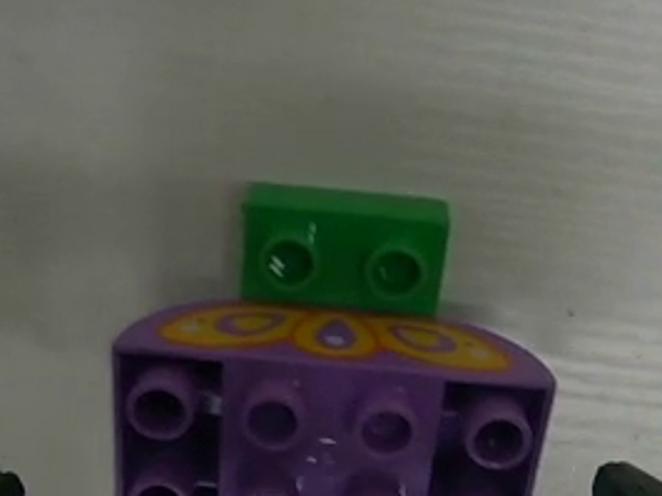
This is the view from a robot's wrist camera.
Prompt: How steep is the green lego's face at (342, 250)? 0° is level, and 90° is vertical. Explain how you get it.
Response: Normal (right, down, forward): (-0.04, 0.28, -0.96)
Up: (-0.03, 0.39, -0.92)
Result: 7 deg.

